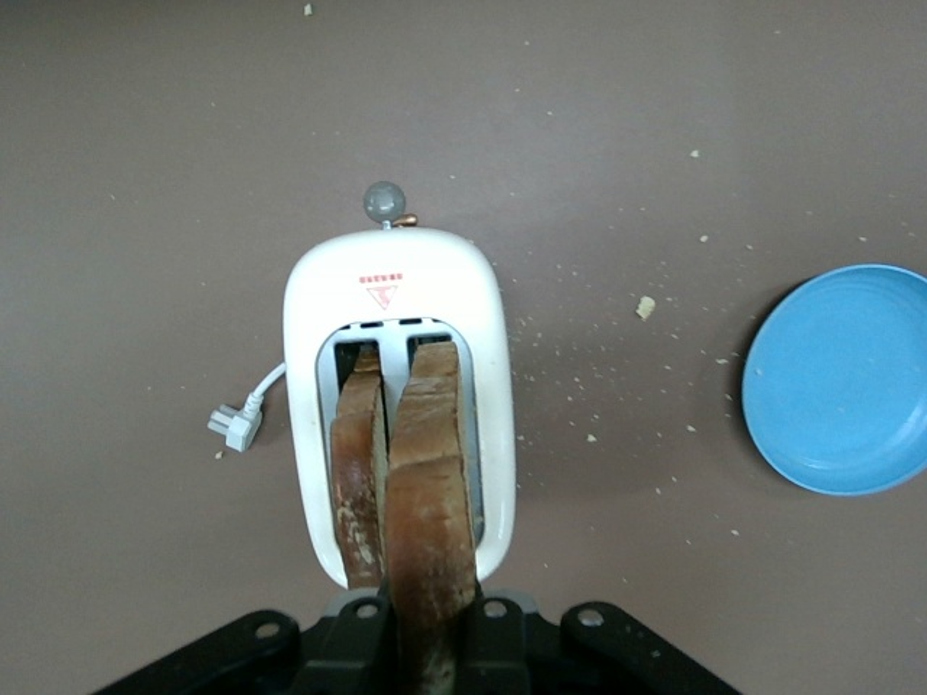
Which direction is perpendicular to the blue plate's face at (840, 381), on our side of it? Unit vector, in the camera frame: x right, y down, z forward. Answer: x=0.02, y=0.14, z=-0.99
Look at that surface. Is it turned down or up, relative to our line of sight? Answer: Down.
